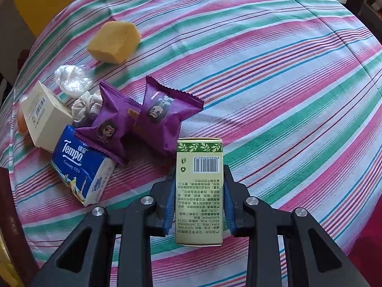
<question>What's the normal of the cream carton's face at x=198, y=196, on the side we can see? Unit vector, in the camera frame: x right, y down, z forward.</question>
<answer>[-0.11, -0.27, -0.96]</answer>
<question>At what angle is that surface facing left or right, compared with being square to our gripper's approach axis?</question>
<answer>5 deg left</answer>
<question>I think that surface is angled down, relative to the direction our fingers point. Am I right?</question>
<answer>no</answer>
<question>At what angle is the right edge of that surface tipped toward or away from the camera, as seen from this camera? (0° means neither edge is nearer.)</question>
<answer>4 deg toward the camera</answer>
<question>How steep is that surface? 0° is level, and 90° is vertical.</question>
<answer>4 deg</answer>
